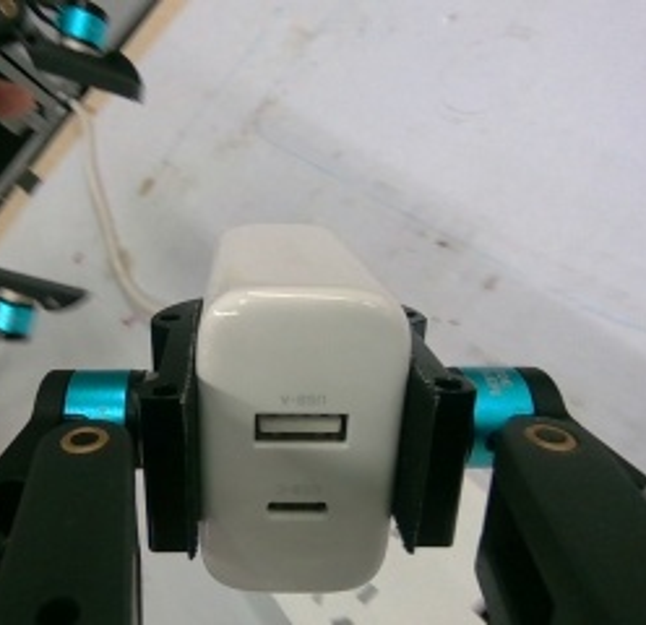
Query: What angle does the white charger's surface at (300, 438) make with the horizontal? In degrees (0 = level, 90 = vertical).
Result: 53°
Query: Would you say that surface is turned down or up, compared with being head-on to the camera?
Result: Down
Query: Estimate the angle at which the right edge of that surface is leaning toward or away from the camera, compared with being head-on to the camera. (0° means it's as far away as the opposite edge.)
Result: 7° away from the camera
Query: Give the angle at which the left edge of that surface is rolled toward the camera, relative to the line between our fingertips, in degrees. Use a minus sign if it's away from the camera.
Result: -1
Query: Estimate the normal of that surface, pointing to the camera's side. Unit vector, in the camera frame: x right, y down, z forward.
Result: (0.15, 0.28, -0.95)
